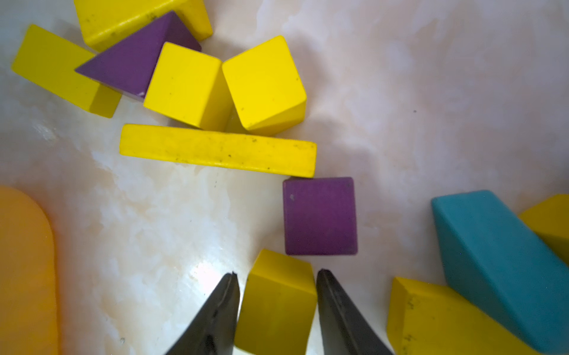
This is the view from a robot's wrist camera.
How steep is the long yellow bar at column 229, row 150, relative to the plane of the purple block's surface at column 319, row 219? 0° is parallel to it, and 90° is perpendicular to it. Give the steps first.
Ends: right column 315, row 160; left column 120, row 138
Axis, left to right (right, down, forward): x=0.99, y=0.11, z=-0.07
Other normal: x=-0.09, y=-0.02, z=-1.00
Result: 1°
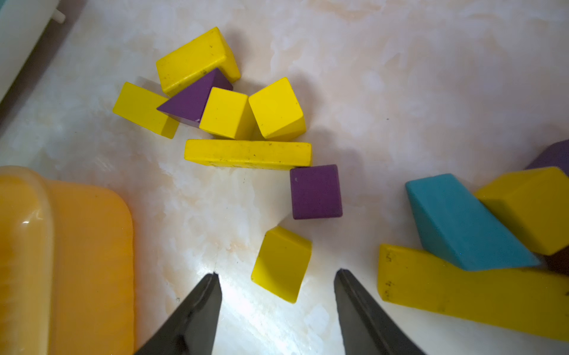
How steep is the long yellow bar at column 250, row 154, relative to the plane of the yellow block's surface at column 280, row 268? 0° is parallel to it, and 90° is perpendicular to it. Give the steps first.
Ends: right column 311, row 157; left column 184, row 152
Axis, left to right (right, down, forward): x=0.98, y=0.05, z=-0.19
Other normal: x=-0.18, y=-0.10, z=-0.98
Result: 0°
